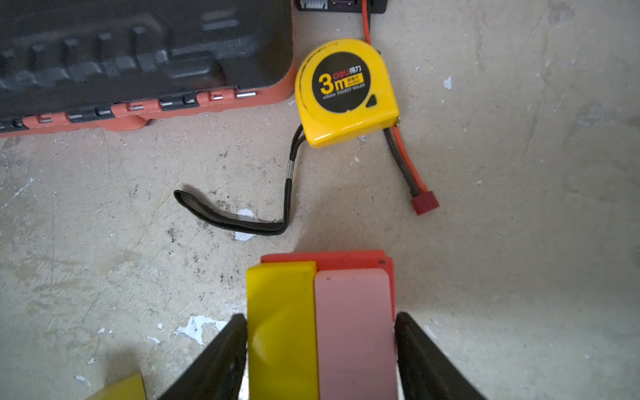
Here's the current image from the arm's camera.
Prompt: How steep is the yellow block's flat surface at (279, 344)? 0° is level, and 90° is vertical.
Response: 2°

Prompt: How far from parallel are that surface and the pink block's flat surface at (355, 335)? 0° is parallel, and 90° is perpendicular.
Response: 2°

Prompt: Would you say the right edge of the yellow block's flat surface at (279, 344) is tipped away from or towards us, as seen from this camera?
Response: towards

